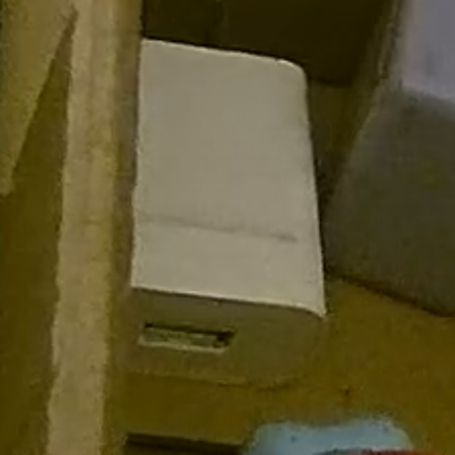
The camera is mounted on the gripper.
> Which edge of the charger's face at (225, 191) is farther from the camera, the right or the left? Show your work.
Normal (right, down, forward): [0.25, -0.55, -0.80]
Result: the right edge
